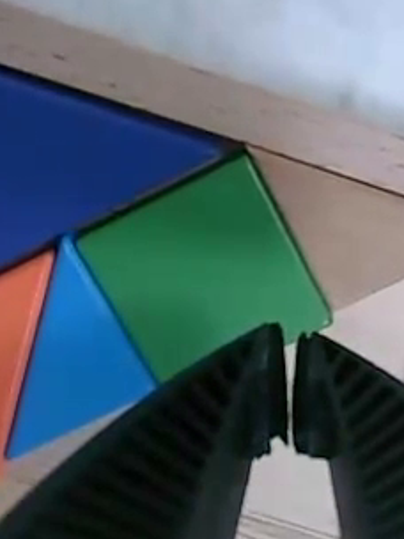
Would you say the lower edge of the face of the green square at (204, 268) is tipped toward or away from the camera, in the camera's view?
away from the camera
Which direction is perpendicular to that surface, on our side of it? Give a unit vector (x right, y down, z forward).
x=-0.12, y=0.26, z=-0.96
